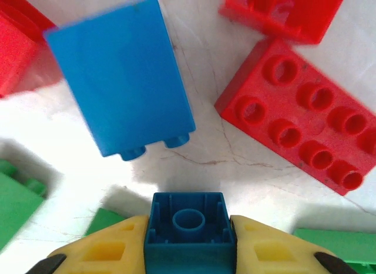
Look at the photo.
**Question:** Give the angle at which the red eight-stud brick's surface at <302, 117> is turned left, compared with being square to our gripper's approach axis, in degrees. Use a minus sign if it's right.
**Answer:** 0

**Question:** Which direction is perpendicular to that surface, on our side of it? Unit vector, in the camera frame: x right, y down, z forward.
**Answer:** [0.01, 0.34, -0.94]

